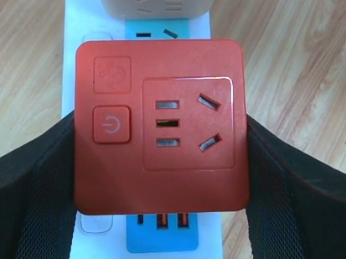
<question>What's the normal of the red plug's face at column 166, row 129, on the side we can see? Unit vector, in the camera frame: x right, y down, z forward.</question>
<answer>(0.05, 0.05, -1.00)</answer>
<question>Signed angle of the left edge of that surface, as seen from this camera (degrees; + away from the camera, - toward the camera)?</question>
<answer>-2</answer>
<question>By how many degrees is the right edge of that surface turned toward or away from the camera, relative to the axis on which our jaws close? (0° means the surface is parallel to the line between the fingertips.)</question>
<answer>2 degrees away from the camera.</answer>
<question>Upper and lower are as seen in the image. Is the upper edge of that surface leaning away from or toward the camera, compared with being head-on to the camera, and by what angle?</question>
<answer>3 degrees toward the camera.</answer>
